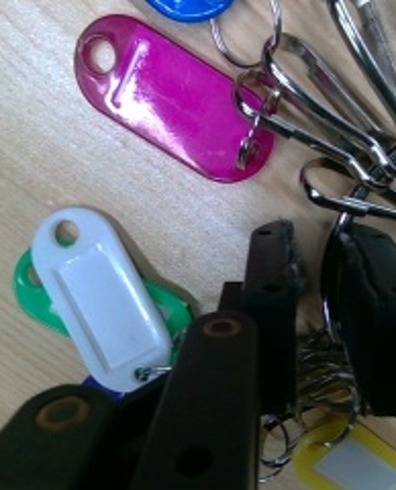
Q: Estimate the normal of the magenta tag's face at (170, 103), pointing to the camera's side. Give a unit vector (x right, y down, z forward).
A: (-0.26, 0.31, -0.91)
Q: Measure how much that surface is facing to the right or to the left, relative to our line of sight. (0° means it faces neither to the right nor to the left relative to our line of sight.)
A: 18 degrees left
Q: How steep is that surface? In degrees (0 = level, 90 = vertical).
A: 0 degrees
